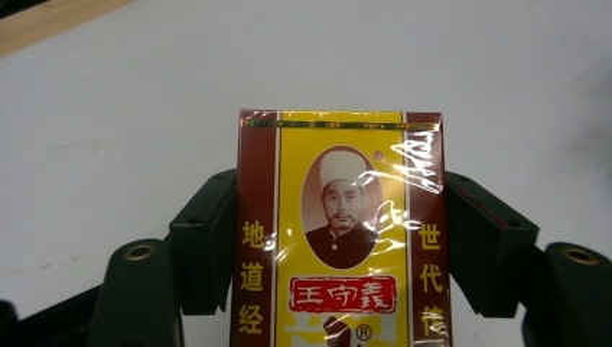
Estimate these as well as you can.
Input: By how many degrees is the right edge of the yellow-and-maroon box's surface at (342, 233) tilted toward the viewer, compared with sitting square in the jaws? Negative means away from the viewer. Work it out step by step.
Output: Normal (right, down, forward): x=0.01, y=-0.17, z=-0.98
Line between the fingertips: x=1.00, y=0.00, z=0.00
Result: -1
